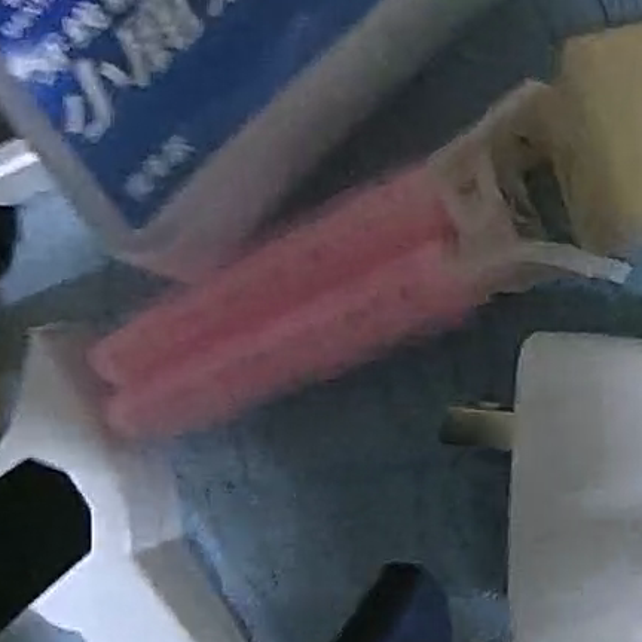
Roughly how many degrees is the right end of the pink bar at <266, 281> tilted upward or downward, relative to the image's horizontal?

Upward by 28 deg.

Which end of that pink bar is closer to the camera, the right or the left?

The right end.

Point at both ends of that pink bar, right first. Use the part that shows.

<442, 193> and <96, 377>

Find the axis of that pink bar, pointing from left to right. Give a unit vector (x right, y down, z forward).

(0.78, -0.36, -0.51)

